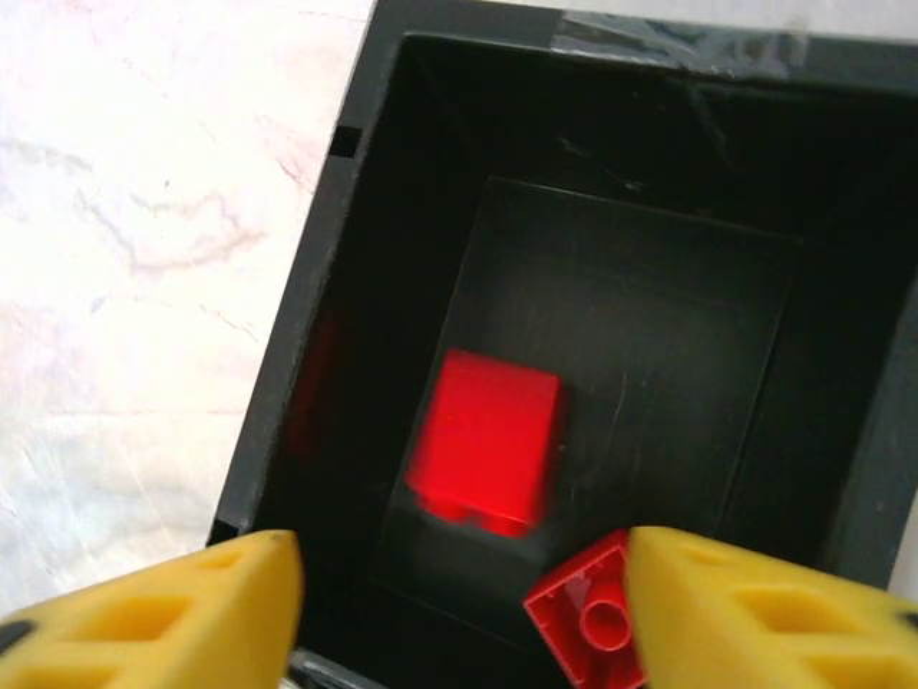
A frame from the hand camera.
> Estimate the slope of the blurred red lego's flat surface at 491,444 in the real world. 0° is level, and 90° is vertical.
4°
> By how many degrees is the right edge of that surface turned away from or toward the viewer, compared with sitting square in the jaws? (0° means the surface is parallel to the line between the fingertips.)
Toward by 14°
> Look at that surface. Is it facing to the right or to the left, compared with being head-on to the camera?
Left
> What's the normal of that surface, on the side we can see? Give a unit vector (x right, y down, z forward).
[-0.24, -0.15, -0.96]
